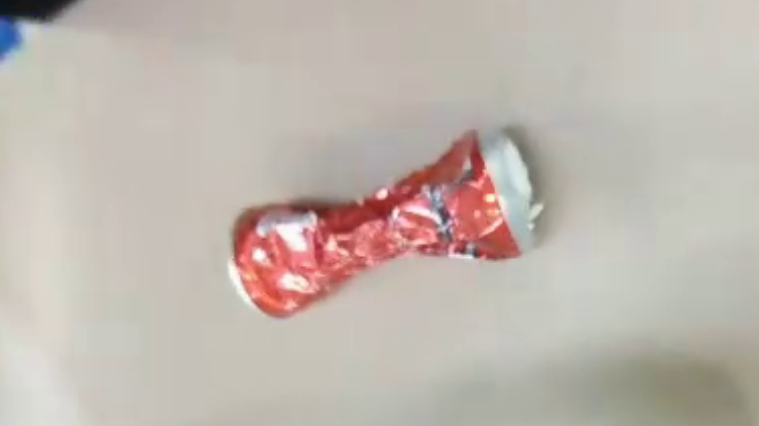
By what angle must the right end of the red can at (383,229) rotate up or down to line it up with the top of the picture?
Turn it 16° down

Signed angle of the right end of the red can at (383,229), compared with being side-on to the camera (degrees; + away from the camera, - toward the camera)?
-30

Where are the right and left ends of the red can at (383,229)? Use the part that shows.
(537,189) and (230,275)

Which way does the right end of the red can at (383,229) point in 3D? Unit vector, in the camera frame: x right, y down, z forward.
(0.85, -0.25, -0.47)

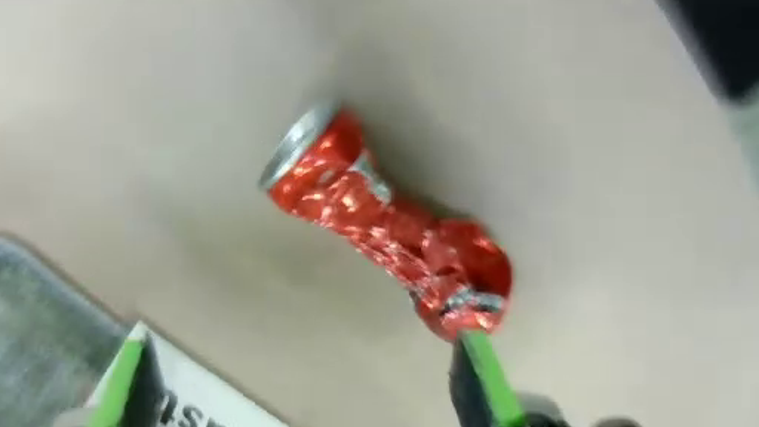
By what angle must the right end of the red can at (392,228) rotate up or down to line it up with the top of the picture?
Turn it 39° up

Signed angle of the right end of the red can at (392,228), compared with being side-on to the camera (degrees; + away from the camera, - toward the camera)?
26

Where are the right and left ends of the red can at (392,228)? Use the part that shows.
(502,319) and (281,139)

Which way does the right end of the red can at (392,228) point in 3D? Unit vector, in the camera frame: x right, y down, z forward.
(0.72, 0.59, 0.37)

